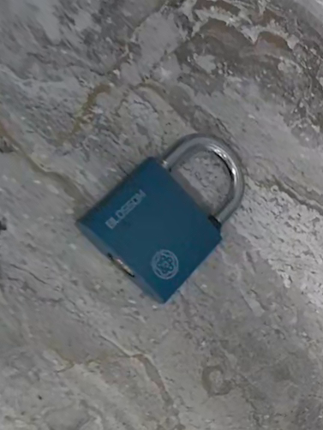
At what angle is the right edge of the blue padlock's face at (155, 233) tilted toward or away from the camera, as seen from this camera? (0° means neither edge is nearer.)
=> away from the camera by 19°
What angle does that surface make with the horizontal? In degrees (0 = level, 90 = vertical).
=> 1°
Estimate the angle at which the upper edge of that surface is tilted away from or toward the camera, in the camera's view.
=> away from the camera by 5°
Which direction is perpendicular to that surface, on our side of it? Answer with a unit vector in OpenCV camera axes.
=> [0.34, -0.10, -0.94]
